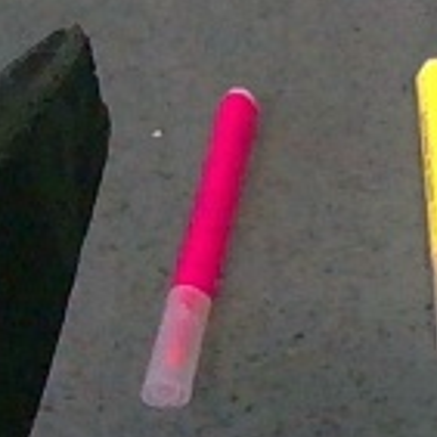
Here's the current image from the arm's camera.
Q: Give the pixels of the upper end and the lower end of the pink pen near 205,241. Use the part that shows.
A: 246,89 and 162,407
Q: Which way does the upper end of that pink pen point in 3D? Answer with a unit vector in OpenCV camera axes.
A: (0.18, -0.76, 0.62)
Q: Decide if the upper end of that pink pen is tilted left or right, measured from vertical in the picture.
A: right
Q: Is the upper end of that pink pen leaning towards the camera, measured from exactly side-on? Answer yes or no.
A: no
